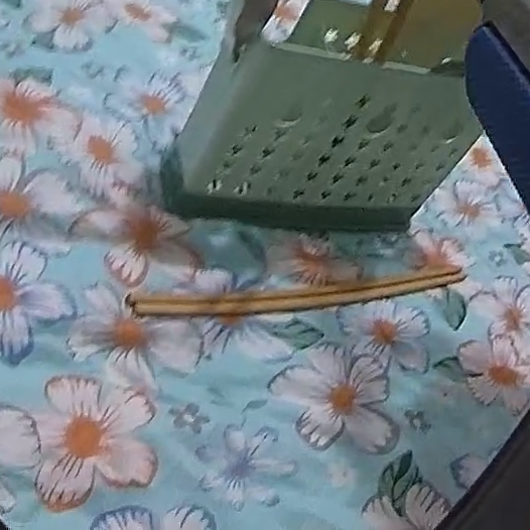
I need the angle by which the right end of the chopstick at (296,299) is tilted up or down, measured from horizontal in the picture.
6 degrees up.
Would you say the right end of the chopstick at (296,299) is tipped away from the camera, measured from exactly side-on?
Yes.
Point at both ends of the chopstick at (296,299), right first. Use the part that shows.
(463,271) and (126,306)
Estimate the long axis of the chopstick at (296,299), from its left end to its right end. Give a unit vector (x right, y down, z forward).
x=0.85, y=-0.04, z=0.52
